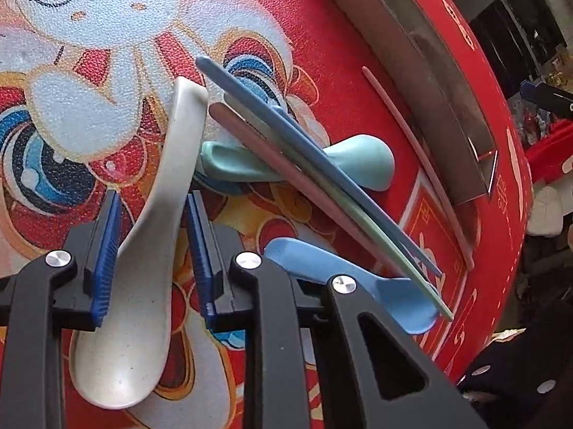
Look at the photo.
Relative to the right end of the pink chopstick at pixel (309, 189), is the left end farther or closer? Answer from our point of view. Closer
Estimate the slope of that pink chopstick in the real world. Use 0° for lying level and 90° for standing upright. 2 deg
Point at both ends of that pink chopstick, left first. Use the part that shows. (210, 104) and (401, 277)
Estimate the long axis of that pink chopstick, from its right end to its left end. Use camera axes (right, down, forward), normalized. [-0.69, -0.57, -0.45]
